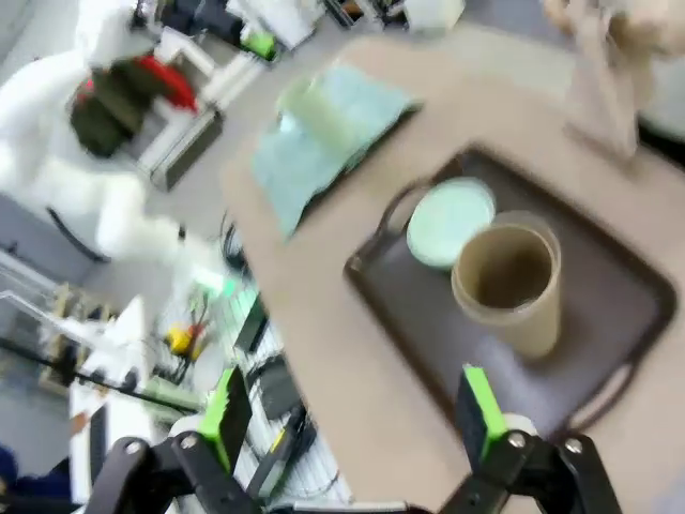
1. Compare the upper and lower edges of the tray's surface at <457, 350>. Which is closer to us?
Lower
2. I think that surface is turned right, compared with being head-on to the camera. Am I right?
No
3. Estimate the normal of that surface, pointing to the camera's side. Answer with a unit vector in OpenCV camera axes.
(-0.55, -0.45, -0.70)
